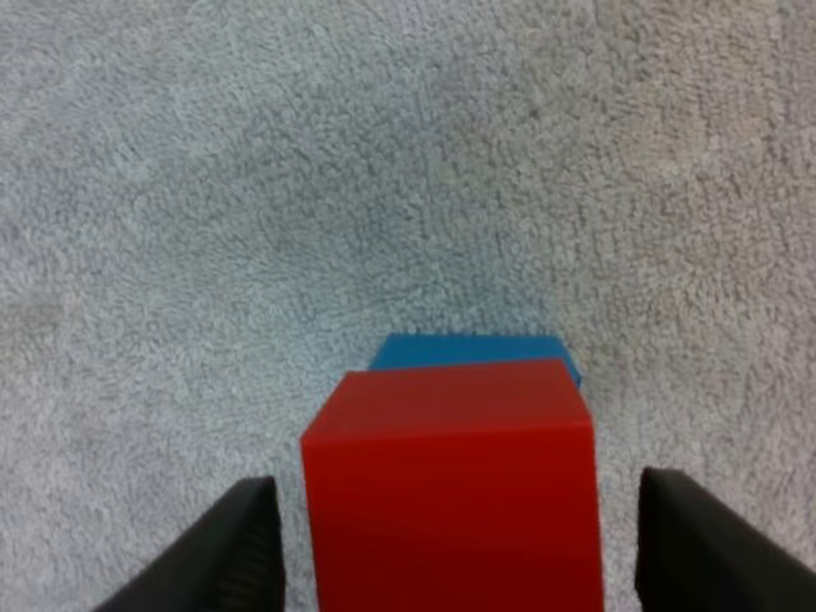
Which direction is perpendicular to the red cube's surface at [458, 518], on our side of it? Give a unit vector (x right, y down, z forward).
[-0.02, 0.14, -0.99]
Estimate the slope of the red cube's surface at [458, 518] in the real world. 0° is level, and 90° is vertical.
4 deg
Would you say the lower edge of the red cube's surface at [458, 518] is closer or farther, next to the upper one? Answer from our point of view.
farther
